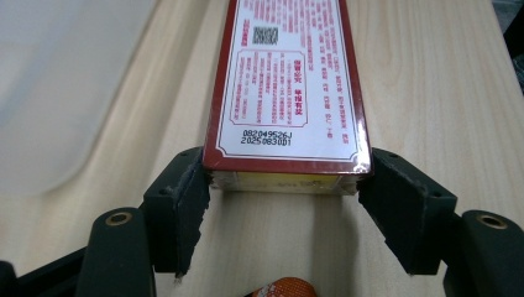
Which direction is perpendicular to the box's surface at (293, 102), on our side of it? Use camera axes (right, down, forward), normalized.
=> (-0.02, -0.43, -0.90)
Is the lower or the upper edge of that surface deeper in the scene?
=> the upper edge
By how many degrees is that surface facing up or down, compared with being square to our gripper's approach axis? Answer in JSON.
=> {"direction": "up", "degrees": 43}
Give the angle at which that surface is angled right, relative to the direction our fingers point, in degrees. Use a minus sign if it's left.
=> -1
